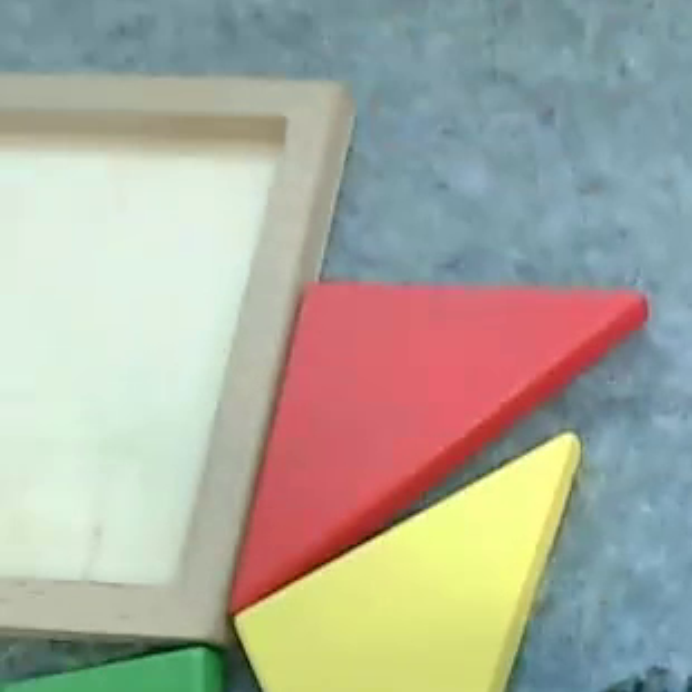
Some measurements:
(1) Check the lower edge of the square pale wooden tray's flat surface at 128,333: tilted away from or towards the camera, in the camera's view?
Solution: towards
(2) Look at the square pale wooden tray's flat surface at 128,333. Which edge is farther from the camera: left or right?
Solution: left
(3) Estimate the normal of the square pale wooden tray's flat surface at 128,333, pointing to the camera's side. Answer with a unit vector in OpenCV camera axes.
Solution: [-0.34, -0.48, -0.81]
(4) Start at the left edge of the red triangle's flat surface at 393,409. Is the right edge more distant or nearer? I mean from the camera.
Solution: nearer
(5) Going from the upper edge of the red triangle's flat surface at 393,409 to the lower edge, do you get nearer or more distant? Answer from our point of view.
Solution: nearer
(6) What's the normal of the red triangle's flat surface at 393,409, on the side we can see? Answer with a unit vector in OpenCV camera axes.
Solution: [-0.36, -0.48, -0.80]
